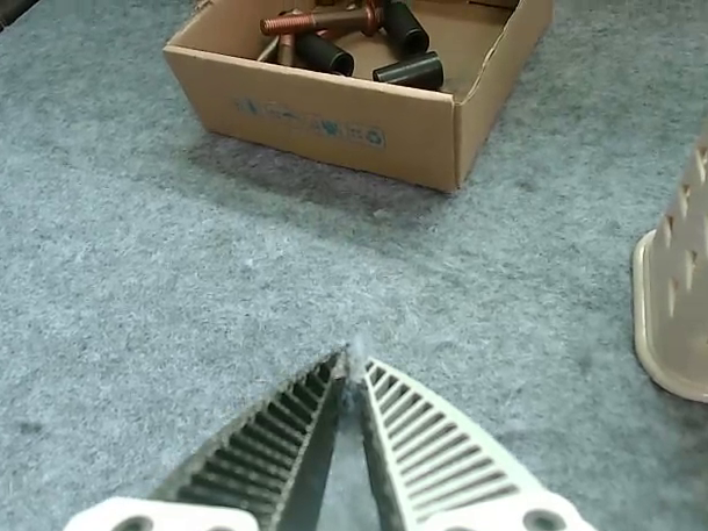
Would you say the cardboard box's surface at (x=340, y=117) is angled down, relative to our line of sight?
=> Yes
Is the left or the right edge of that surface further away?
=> The left edge
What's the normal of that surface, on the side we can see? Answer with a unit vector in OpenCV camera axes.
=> [-0.45, 0.78, -0.43]
